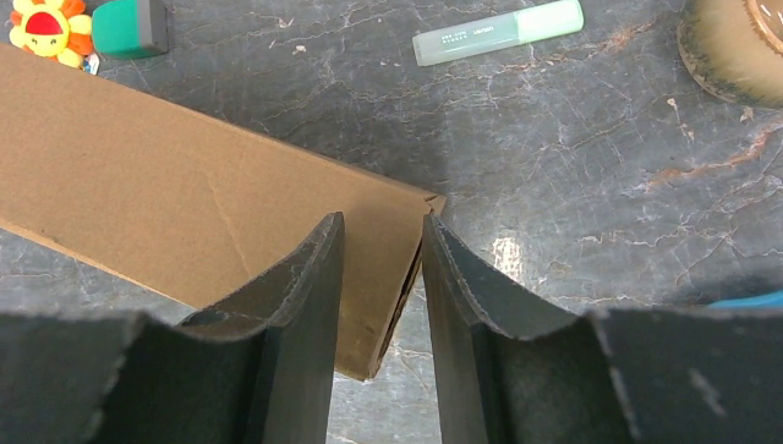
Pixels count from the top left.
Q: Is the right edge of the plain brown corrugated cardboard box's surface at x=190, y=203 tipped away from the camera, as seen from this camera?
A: no
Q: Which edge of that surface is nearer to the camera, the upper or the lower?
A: the lower edge
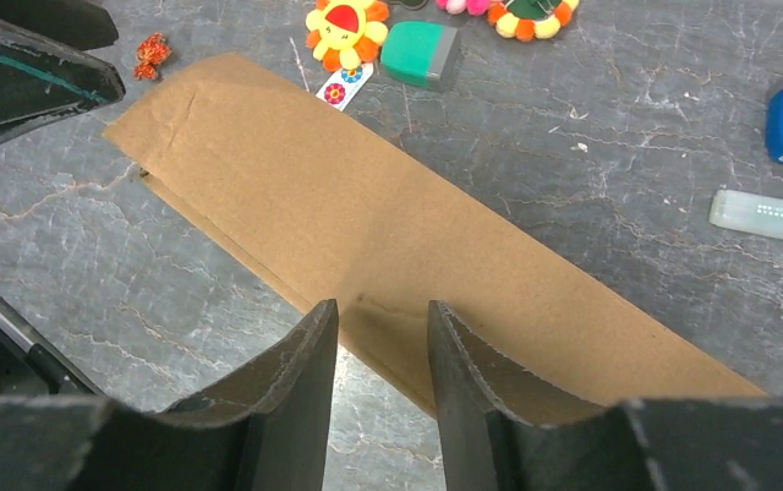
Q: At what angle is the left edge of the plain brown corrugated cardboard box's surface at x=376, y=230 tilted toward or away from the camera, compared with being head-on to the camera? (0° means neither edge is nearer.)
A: 8° away from the camera
